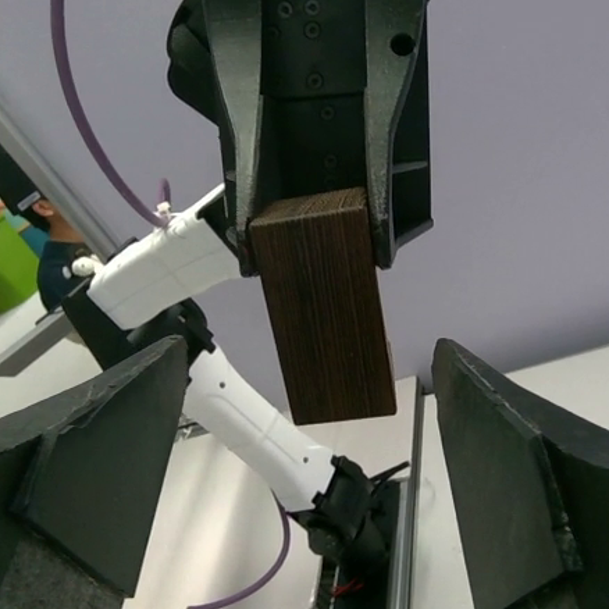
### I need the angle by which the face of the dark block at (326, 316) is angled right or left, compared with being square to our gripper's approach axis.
4 degrees left

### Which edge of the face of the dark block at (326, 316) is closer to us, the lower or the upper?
Upper

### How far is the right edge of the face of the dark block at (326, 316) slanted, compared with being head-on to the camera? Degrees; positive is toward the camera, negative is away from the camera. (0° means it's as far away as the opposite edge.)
4

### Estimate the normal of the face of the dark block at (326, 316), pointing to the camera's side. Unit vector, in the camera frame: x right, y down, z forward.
x=-0.11, y=0.38, z=-0.92

